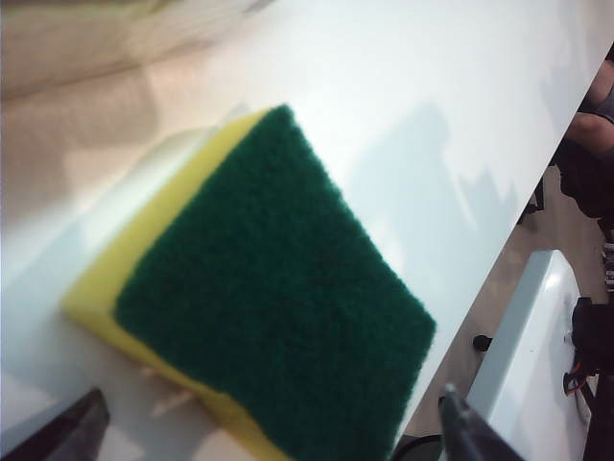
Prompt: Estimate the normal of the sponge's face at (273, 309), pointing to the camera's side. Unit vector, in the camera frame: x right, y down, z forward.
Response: x=0.70, y=-0.08, z=-0.71

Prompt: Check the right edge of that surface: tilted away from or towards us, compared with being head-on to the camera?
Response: Away

